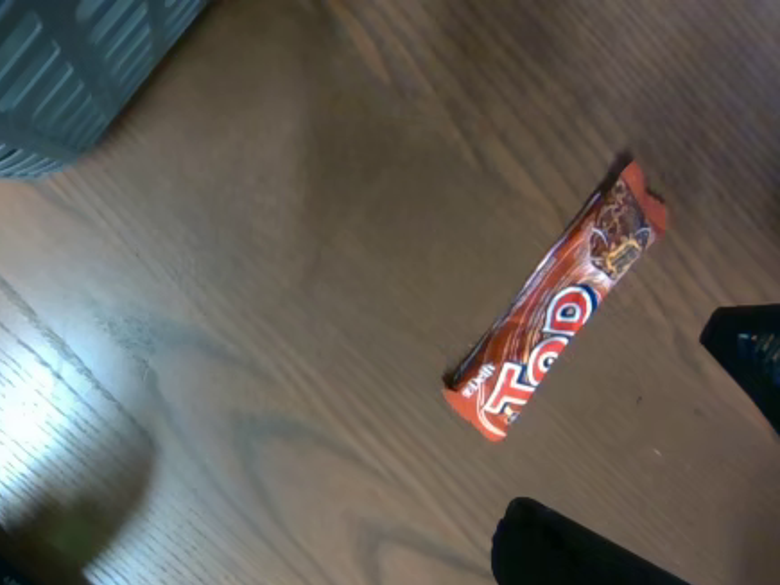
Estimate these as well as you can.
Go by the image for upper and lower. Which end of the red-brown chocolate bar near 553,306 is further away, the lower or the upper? upper
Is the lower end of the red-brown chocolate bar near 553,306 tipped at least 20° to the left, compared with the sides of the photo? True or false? true
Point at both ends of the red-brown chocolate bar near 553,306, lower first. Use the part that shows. 463,421 and 657,172
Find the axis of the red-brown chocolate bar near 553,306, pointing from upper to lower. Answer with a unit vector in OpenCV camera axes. (-0.58, 0.80, -0.15)
